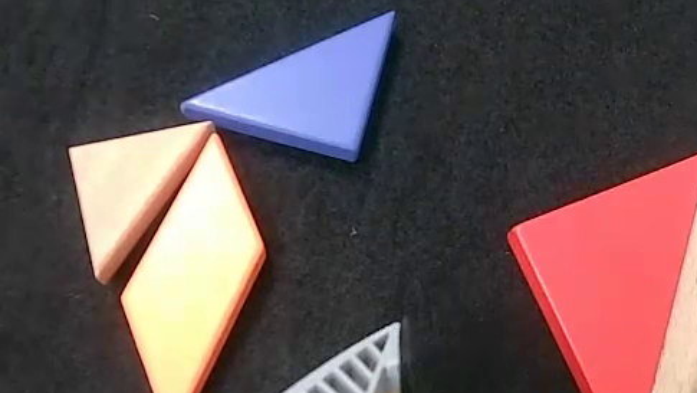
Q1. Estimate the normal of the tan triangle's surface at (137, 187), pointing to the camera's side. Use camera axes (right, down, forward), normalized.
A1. (0.04, -0.39, -0.92)

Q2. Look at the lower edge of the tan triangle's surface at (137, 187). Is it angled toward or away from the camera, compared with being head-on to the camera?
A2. Toward.

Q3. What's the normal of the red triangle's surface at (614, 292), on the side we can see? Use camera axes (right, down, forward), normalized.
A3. (0.01, -0.37, -0.93)

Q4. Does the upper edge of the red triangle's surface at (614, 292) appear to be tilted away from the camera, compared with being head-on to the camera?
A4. Yes.

